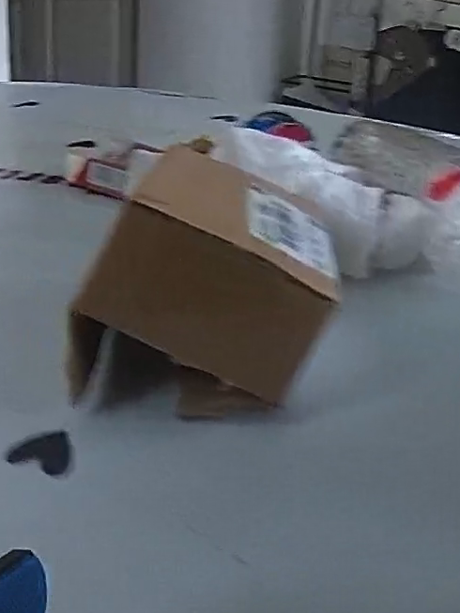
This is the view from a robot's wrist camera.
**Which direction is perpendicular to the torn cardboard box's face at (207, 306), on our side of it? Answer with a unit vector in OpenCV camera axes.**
(-0.04, 0.37, -0.93)

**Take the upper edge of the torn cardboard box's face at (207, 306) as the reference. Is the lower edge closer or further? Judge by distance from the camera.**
further

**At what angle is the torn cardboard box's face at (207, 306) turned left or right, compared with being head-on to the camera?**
left by 4°

